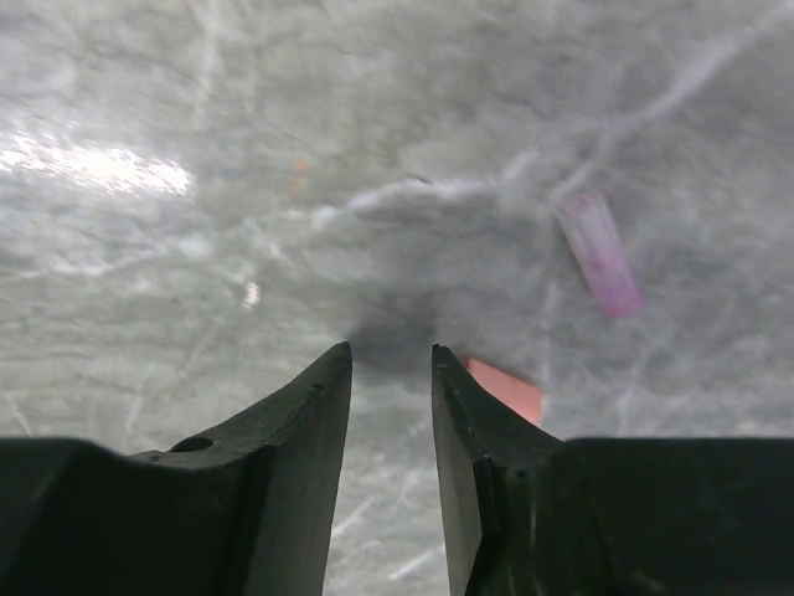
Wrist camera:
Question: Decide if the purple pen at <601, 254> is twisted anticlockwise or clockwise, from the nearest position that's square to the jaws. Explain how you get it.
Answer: Ends: upper <577, 193>; lower <625, 316>
Axis, lower to upper (right, down, forward): (-0.49, -0.78, -0.39)
Fingers: (0.02, -0.77, 0.64)
Result: anticlockwise

